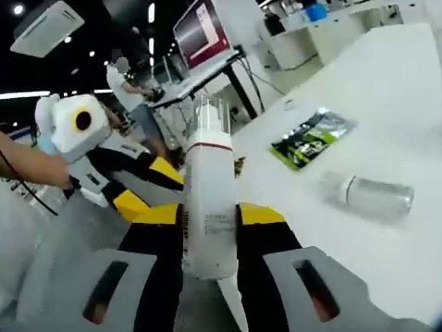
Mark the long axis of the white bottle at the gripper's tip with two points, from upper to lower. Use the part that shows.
(210, 96) and (209, 278)
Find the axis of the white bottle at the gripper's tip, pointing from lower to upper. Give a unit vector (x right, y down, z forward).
x=-0.02, y=-0.95, z=0.31
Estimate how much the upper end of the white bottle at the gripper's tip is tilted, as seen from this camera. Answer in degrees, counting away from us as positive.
15
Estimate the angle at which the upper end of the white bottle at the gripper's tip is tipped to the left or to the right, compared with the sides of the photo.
0°
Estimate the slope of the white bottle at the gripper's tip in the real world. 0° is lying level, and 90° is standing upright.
34°
